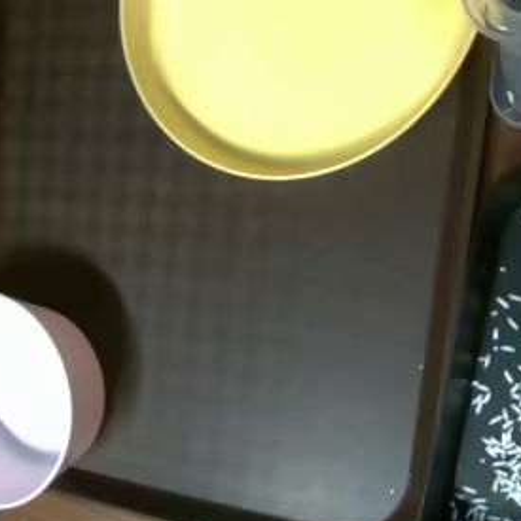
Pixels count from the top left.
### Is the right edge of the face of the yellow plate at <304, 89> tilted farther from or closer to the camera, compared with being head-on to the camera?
closer

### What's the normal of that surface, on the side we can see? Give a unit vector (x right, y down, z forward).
[-0.37, -0.06, -0.93]

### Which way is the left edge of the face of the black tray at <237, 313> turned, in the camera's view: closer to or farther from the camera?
farther

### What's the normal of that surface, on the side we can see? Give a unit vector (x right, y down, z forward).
[-0.39, -0.05, -0.92]

